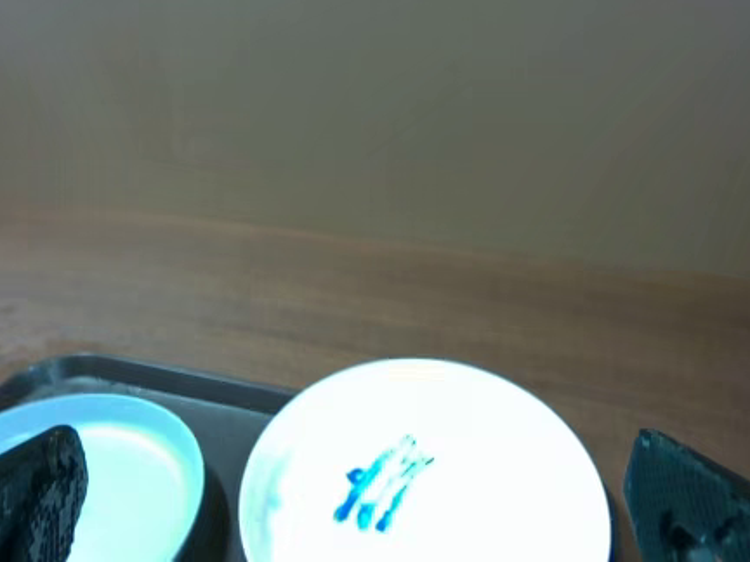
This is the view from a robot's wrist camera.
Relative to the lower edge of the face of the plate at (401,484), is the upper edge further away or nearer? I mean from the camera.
Further away
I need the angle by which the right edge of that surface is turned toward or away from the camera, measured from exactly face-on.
2 degrees away from the camera
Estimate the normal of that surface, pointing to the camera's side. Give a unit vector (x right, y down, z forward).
x=0.00, y=-0.80, z=-0.60
